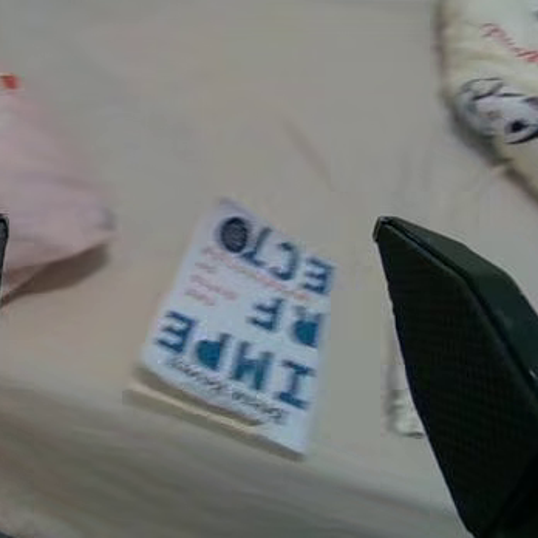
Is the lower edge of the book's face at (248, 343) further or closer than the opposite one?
closer
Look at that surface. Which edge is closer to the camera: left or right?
the left edge
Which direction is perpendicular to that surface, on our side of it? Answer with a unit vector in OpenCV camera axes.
[0.33, -0.58, -0.74]
